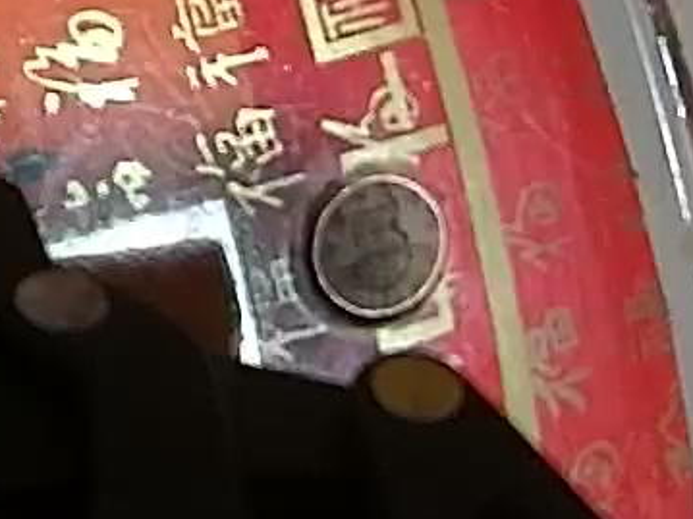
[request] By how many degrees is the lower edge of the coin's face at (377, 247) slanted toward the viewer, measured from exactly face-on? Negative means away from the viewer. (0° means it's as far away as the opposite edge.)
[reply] 2
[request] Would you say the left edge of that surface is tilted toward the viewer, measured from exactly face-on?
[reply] yes
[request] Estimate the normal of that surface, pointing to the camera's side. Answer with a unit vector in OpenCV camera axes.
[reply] [0.26, -0.03, -0.96]
